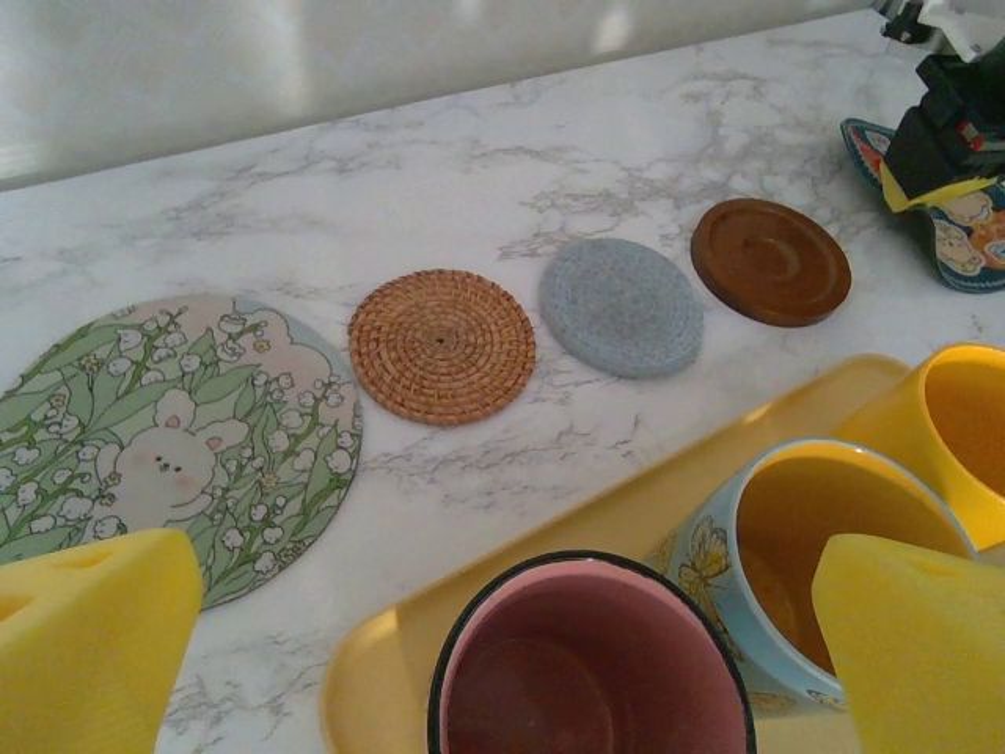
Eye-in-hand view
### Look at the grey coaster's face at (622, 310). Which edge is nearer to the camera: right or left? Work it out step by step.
Normal (right, down, forward): [0.13, -0.53, -0.84]
Result: Left

